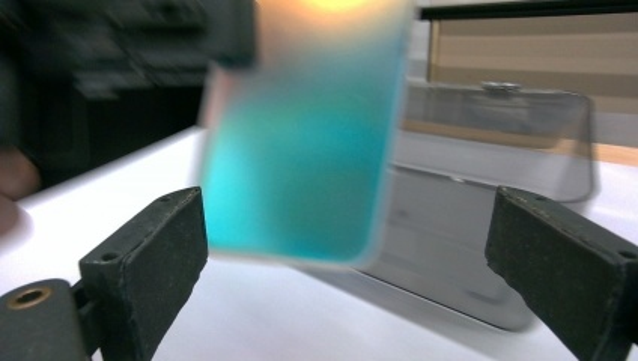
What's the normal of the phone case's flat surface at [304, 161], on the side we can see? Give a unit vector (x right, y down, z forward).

[-0.03, 0.03, -1.00]

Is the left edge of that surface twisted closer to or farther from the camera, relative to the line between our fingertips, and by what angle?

2° farther from the camera.

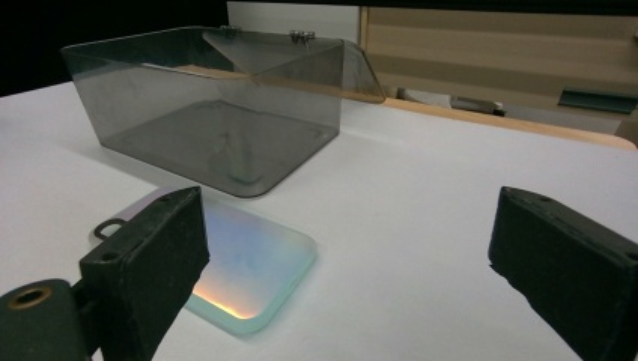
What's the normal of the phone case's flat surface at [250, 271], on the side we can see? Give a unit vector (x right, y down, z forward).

[0.00, -0.84, -0.54]

